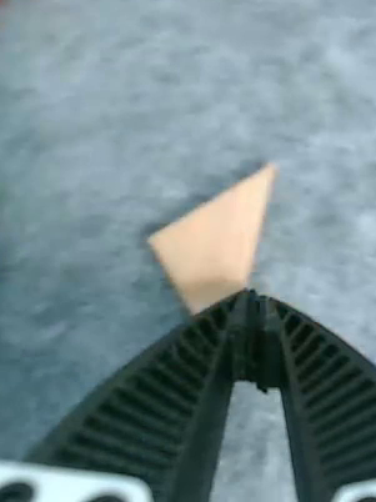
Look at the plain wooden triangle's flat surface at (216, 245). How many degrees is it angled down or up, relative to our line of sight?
Up by 3 deg.
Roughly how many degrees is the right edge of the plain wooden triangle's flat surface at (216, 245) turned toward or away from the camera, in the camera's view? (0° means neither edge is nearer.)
Toward by 3 deg.
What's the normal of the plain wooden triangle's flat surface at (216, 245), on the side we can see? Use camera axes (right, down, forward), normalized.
x=-0.11, y=-0.05, z=-0.99
